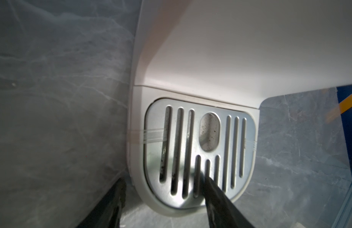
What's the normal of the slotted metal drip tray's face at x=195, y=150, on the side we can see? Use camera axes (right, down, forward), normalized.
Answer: x=0.44, y=-0.02, z=-0.90
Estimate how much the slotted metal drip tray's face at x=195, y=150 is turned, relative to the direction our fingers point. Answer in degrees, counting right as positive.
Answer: 24
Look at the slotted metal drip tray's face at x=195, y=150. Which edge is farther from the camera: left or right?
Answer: Right.
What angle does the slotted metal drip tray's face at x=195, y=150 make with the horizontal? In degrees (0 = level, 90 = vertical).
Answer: 2 deg.
